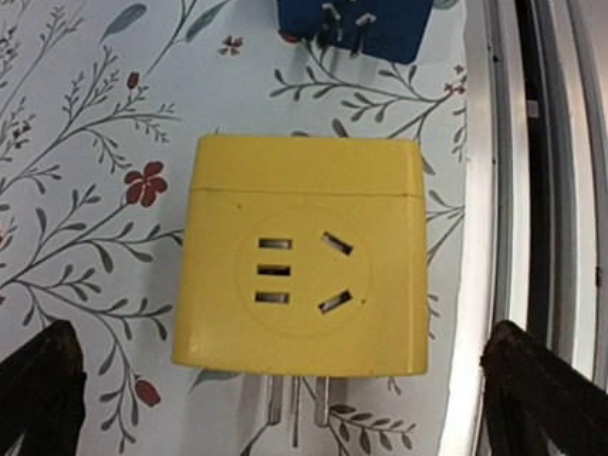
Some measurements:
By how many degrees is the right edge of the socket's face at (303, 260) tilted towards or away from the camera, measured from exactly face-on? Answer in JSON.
{"direction": "towards", "degrees": 1}

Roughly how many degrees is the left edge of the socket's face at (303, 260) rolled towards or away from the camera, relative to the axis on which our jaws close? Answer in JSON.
{"direction": "away", "degrees": 4}

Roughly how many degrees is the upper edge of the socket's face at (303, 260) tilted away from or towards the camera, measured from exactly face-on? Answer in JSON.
{"direction": "away", "degrees": 11}

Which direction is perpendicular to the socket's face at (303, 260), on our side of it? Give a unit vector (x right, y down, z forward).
(-0.02, -0.25, -0.97)

